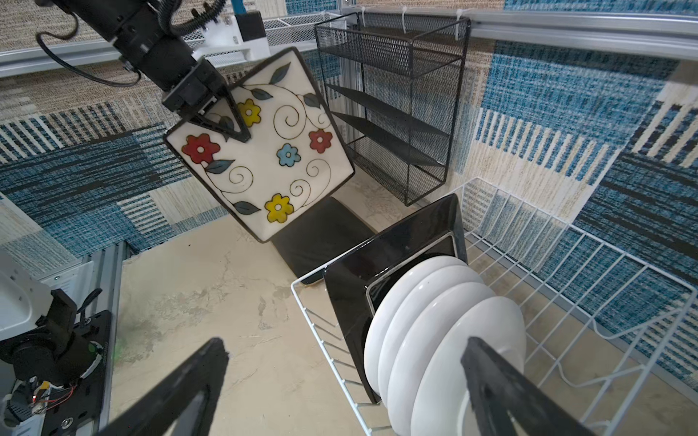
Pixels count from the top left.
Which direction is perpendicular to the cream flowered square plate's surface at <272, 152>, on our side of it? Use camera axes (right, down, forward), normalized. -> x=0.45, y=0.45, z=-0.77
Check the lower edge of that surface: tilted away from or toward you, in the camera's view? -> away from me
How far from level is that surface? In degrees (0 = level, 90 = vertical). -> 82 degrees
